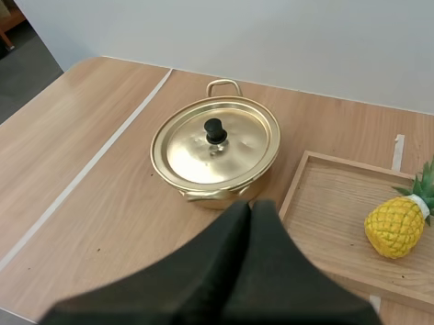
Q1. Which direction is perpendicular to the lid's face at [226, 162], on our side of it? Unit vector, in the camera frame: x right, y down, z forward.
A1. [-0.19, -0.65, -0.74]

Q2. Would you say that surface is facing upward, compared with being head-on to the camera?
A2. Yes.

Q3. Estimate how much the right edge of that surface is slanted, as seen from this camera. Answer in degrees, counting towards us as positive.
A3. 13

